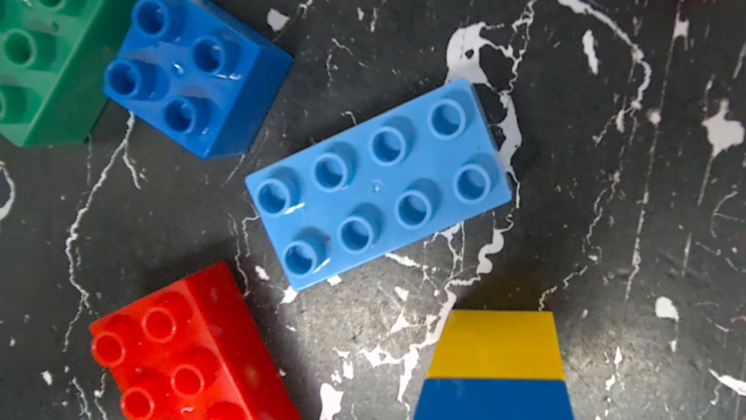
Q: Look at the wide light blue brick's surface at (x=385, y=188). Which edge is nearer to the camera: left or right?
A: The right edge
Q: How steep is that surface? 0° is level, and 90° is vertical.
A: 0°
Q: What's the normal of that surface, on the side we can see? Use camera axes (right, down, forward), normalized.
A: (-0.29, 0.17, -0.94)
